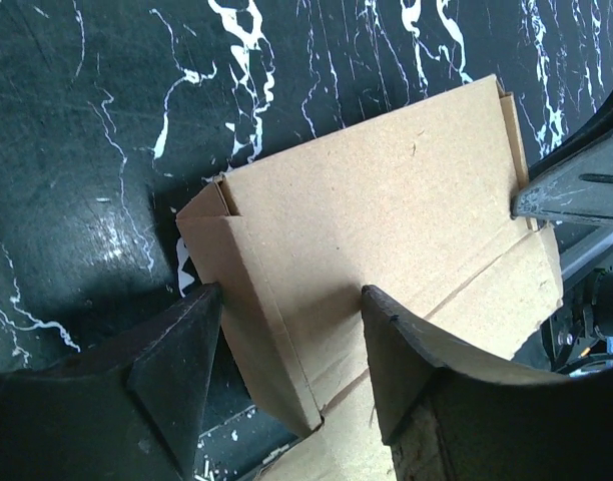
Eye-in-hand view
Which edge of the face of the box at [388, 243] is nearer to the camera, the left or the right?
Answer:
Left.
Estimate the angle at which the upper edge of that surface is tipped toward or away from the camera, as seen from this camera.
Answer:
Away by 1 degree.
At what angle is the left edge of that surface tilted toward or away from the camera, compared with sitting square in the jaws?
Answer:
Toward by 33 degrees.
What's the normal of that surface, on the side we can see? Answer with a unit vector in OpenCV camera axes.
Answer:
[0.58, -0.02, -0.81]
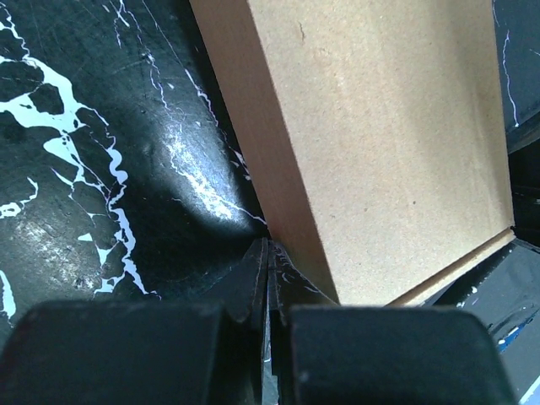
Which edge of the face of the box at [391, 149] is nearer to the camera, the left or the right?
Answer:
Left.
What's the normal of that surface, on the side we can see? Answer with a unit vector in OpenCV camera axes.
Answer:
[0.37, 0.12, -0.92]
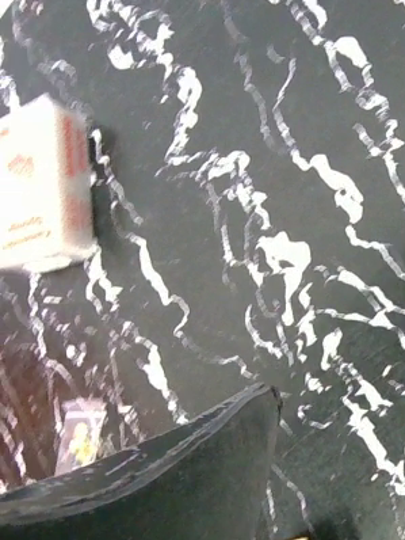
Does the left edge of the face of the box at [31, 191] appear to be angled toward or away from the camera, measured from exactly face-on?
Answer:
Away.
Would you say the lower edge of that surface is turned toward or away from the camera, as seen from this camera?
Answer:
Toward.
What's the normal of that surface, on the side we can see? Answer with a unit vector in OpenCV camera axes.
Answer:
[-0.69, -0.15, -0.71]
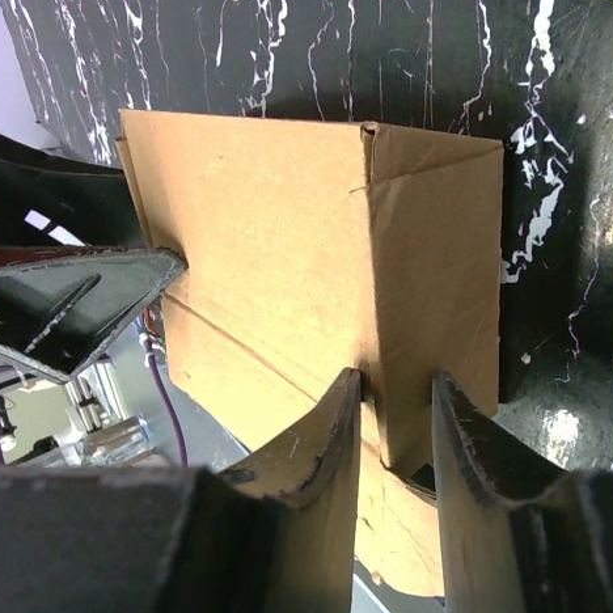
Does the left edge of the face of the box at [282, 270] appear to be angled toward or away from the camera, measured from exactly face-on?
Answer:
Away.
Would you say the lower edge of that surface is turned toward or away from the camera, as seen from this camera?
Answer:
Away.
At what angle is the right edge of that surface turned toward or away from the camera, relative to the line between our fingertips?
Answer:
Toward by 46 degrees.
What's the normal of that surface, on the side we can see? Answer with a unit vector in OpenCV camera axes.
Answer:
[-0.83, 0.29, -0.48]
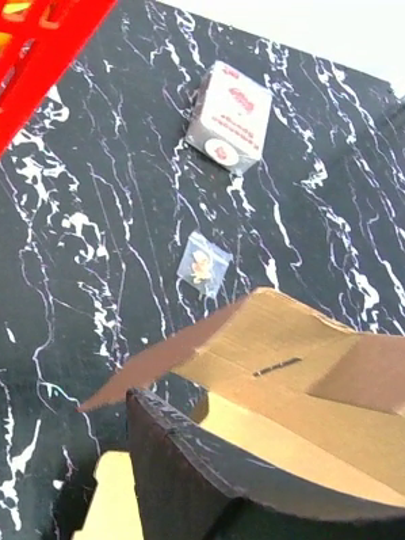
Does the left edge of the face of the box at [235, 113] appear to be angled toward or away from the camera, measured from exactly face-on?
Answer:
Toward.
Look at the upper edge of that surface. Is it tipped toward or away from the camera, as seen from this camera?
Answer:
Away.
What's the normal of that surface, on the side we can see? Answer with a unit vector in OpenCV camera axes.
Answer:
[0.60, -0.48, -0.64]
